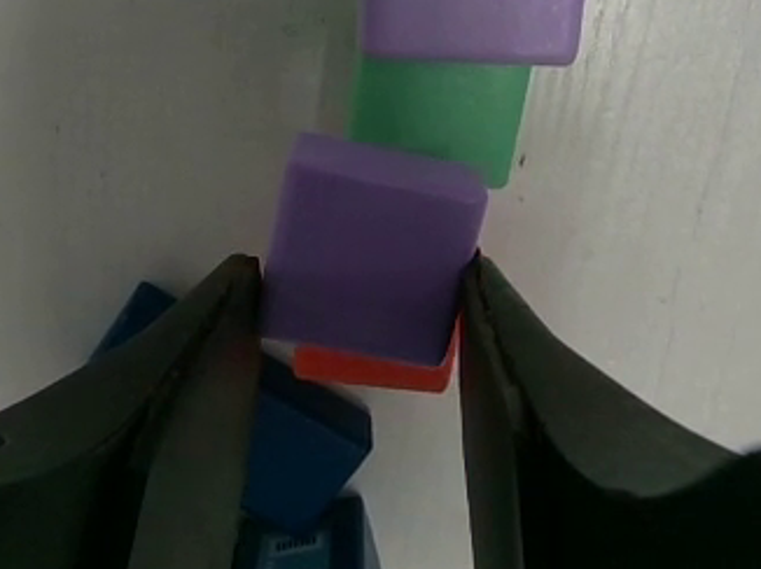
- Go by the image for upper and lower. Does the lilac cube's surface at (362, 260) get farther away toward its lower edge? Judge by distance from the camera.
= yes
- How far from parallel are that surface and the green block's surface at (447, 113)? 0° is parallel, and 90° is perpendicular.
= 3°
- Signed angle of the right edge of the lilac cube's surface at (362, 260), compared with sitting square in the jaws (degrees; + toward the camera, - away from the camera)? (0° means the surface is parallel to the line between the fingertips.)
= -2
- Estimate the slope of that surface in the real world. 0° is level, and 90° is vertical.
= 2°
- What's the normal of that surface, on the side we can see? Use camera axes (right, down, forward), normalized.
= x=0.01, y=0.45, z=-0.89
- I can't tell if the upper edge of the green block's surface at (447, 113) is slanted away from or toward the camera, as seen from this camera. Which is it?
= toward the camera
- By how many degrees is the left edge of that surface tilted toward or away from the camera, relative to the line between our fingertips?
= 4° toward the camera
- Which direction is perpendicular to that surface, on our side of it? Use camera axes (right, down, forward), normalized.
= x=0.04, y=0.41, z=-0.91
